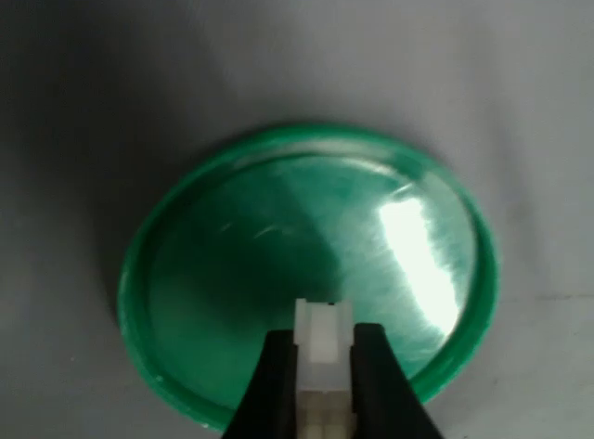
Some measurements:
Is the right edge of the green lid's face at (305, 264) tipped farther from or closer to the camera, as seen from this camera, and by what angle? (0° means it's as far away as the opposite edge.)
farther by 6°
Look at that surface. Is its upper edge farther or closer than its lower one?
closer
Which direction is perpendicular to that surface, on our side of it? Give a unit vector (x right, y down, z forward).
[0.07, 0.48, -0.87]
